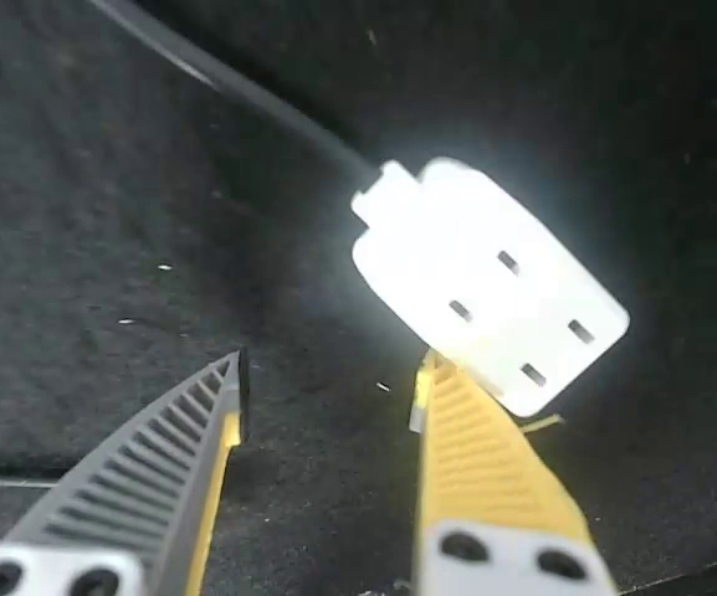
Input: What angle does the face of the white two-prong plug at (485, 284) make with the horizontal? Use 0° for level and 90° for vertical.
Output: 8°.
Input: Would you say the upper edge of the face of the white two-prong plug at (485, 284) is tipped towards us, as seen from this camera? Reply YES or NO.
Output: YES
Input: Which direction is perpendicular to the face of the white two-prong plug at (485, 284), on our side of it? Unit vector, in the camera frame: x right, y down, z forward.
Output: [-0.01, 0.42, -0.91]
